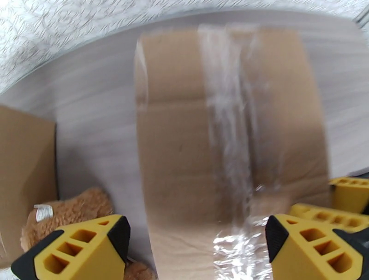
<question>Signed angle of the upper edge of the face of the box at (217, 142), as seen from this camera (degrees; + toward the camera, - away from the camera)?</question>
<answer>-3</answer>
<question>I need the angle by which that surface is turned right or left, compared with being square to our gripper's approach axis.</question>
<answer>1 degree right</answer>
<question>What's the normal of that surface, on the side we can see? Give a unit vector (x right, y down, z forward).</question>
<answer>[-0.03, -0.07, -1.00]</answer>
